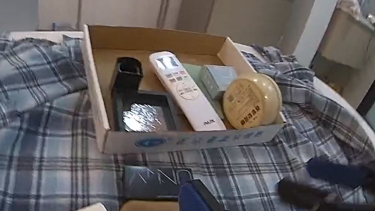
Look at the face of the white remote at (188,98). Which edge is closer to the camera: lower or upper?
lower
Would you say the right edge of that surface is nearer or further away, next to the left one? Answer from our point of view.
further away
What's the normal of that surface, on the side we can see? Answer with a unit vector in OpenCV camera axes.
x=0.31, y=-0.61, z=-0.72
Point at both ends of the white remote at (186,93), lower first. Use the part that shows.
(216,137) and (154,51)
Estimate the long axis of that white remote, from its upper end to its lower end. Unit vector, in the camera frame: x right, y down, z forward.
x=0.54, y=0.74, z=-0.40
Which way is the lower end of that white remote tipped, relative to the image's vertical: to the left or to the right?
right
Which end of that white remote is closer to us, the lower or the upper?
lower
